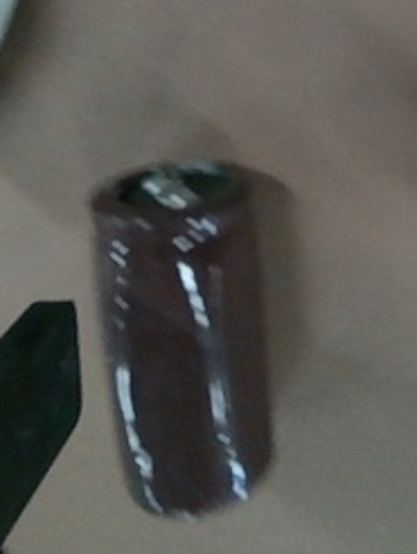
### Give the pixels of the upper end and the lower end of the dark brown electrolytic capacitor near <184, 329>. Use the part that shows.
<167, 162> and <204, 513>

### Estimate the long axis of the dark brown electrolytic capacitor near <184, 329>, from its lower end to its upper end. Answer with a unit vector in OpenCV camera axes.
[-0.12, -0.92, -0.38]

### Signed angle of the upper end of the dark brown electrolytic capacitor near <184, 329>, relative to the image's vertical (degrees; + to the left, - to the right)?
6

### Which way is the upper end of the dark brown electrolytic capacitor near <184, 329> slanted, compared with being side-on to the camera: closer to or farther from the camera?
closer to the camera

